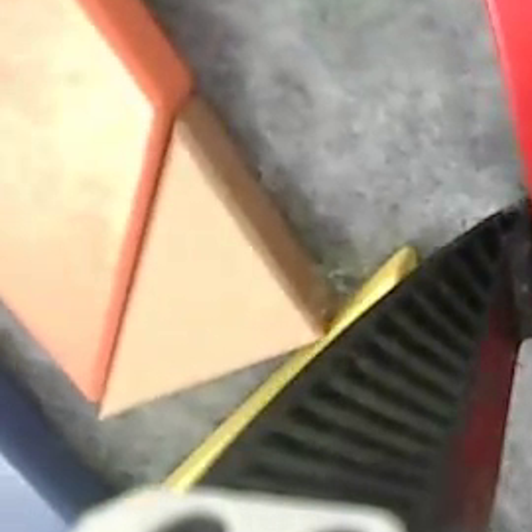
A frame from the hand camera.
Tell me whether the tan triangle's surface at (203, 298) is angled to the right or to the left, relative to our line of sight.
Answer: to the left
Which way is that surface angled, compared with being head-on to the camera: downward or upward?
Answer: downward
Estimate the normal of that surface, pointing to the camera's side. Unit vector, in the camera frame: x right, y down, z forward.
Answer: (-0.33, 0.55, -0.77)
